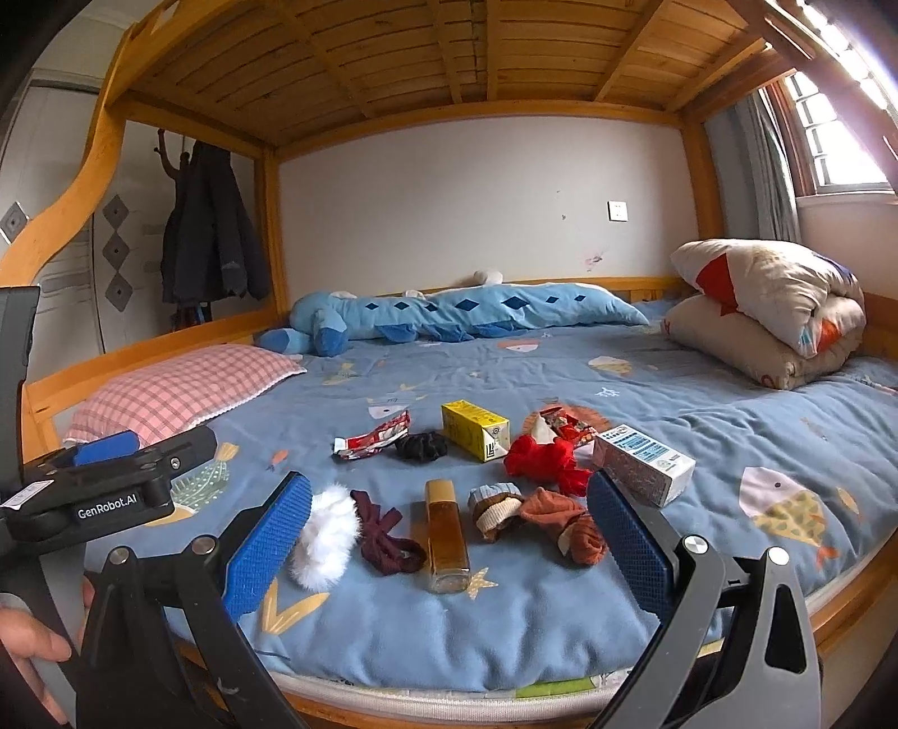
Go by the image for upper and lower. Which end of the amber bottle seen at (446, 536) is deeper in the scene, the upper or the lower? upper
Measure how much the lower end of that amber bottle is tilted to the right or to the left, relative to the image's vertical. 8 degrees right
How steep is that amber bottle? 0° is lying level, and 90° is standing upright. 4 degrees
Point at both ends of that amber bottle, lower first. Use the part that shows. (454, 593) and (438, 479)
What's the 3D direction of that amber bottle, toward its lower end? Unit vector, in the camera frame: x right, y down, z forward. [0.11, 0.38, -0.92]
